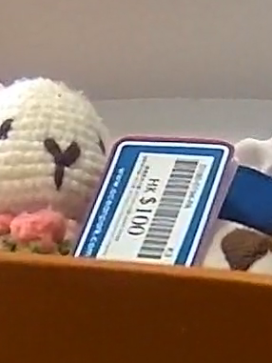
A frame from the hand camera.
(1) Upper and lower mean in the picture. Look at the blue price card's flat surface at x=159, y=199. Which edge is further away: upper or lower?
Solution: upper
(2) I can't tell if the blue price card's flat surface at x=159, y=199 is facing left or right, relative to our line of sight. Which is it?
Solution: left
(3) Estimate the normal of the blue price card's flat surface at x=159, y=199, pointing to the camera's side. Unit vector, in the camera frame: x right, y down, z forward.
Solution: [-0.32, -0.64, -0.70]
